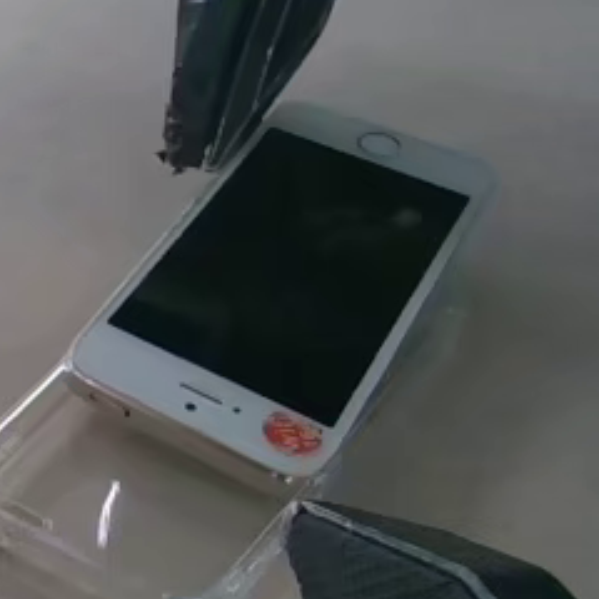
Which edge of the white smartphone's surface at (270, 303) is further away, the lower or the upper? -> the upper edge
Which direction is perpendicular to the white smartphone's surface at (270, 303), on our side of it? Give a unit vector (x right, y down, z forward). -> (0.27, -0.68, -0.68)
